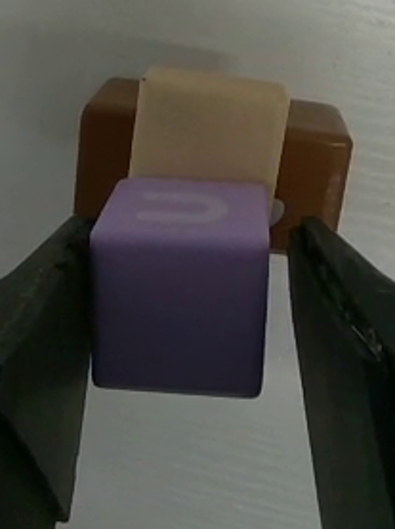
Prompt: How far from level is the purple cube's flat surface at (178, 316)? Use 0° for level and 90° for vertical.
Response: 3 degrees

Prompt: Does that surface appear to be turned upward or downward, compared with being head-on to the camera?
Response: Down

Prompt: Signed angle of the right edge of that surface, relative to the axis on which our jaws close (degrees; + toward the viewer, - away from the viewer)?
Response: 5

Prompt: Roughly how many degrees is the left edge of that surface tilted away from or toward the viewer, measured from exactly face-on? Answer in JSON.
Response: {"direction": "away", "degrees": 7}

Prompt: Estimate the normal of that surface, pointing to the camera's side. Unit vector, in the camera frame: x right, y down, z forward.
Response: [-0.09, 0.38, -0.92]

